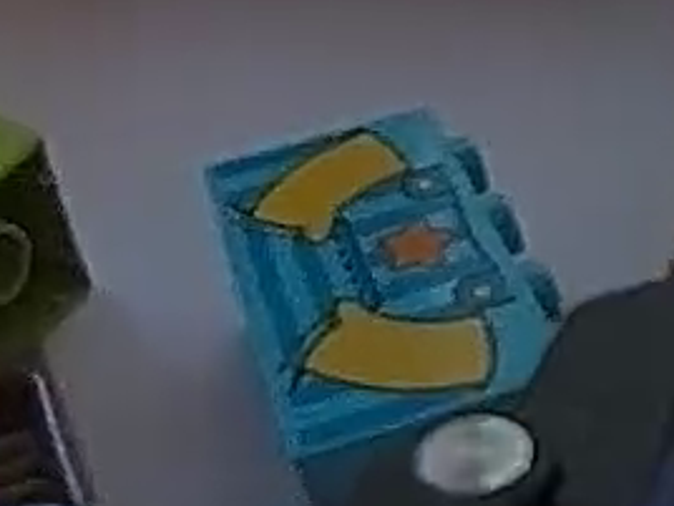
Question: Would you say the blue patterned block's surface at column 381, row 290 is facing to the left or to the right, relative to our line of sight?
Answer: left

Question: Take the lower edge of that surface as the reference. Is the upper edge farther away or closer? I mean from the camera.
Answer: farther away

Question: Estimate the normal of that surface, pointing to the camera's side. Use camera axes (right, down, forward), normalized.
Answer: (-0.18, -0.75, -0.64)

